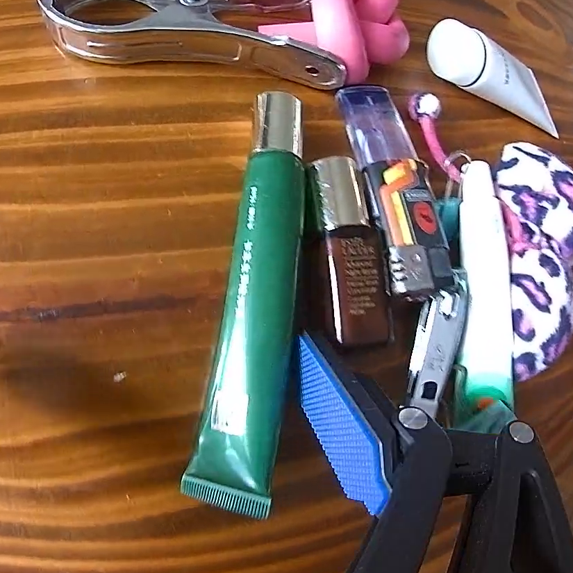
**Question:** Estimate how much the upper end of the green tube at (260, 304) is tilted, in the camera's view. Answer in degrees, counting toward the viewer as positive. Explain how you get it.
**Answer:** Ends: upper (277, 92); lower (219, 512)
Axis, lower to upper (right, down, forward): (0.09, -0.96, 0.25)
Result: -15

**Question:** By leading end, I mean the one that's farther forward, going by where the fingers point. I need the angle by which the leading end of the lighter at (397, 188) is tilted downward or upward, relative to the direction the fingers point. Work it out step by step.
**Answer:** Ends: upper (353, 84); lower (430, 296)
Axis, lower to upper (right, down, forward): (-0.16, -0.93, 0.34)
Fingers: (-0.35, -0.43, 0.84)
Result: 43 degrees up.

